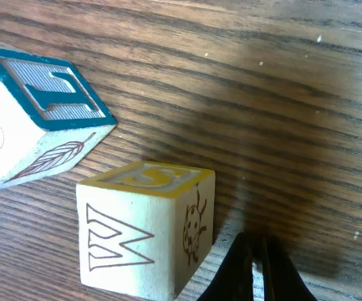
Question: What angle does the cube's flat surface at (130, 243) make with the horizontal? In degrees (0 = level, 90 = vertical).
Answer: 1°

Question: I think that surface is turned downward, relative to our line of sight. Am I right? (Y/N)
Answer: Y

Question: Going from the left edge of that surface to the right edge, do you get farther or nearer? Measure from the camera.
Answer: Nearer

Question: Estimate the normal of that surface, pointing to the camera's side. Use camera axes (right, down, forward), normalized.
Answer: [-0.46, 0.18, -0.87]

